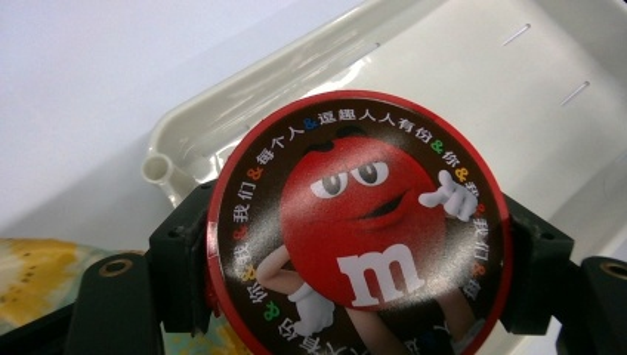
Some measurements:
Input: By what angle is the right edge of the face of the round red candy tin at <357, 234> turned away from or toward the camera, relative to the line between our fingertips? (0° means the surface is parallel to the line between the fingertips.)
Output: 4 deg away.
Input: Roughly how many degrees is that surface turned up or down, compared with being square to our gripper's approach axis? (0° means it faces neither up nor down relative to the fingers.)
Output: 30 deg up.
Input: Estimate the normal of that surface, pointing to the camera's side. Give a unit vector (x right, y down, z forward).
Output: [0.06, -0.22, -0.97]
